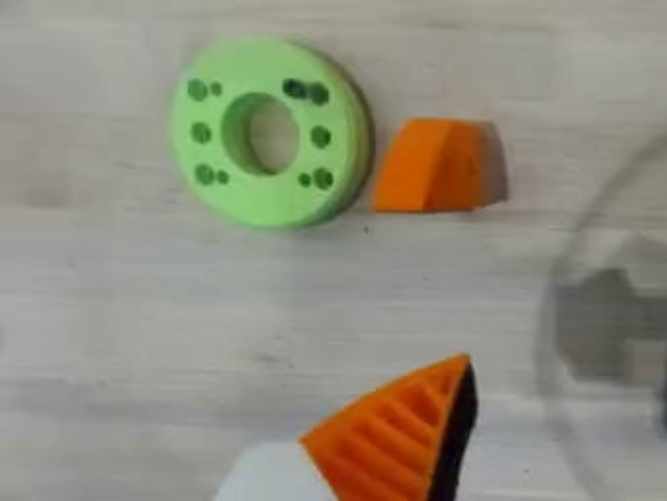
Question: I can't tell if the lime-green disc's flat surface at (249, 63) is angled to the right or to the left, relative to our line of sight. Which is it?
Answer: To the left.

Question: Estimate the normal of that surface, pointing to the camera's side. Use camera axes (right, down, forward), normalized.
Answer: [-0.43, 0.09, -0.90]

